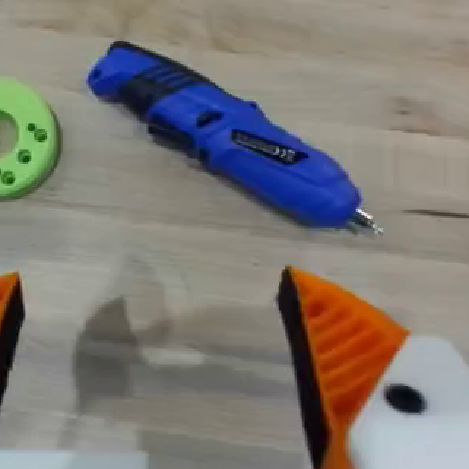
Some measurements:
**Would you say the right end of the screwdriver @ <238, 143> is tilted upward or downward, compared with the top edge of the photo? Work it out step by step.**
Ends: right <380, 235>; left <100, 53>
Result: Downward.

